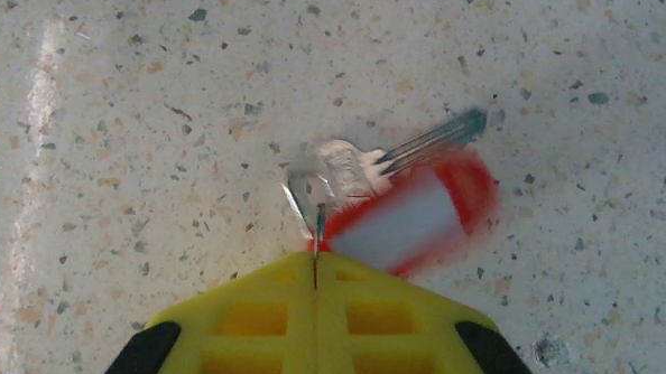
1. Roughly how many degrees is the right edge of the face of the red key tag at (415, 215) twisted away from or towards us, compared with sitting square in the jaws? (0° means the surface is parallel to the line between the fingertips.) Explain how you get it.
Normal (right, down, forward): x=0.14, y=-0.01, z=-0.99
Line between the fingertips: x=1.00, y=-0.01, z=0.04
Result: 6 degrees away from us
